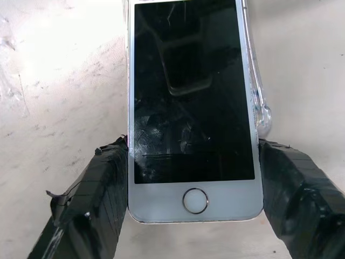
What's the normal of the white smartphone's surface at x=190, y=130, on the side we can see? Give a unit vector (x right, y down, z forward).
(-0.06, -0.17, -0.98)

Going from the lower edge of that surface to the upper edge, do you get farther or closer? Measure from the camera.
farther

